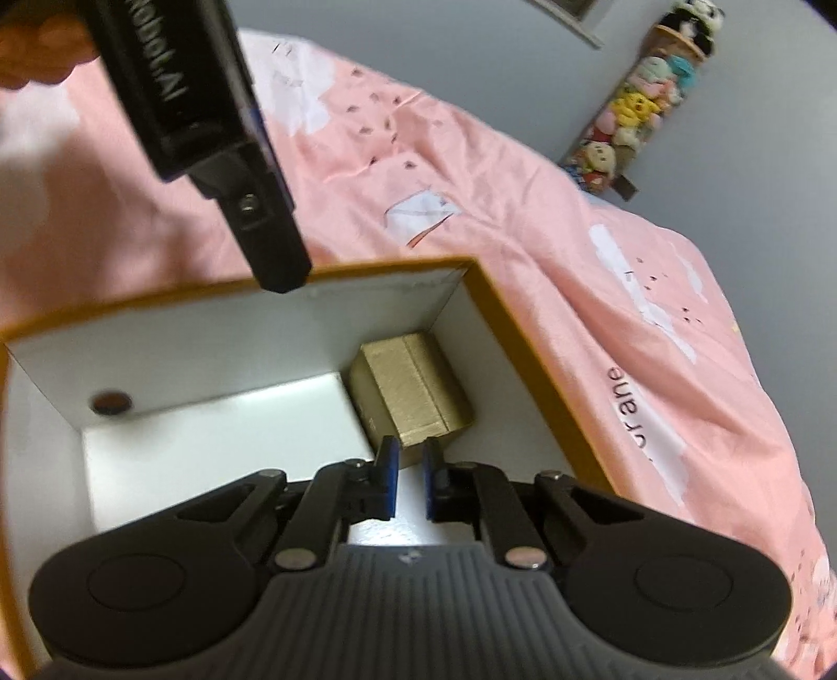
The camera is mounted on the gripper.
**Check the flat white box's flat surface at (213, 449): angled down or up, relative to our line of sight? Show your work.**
Normal (right, down, forward): (0.31, -0.55, -0.77)
Result: up

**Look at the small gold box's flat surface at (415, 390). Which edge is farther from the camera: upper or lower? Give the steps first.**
Normal (right, down, forward): (0.31, -0.52, -0.79)
Result: the upper edge

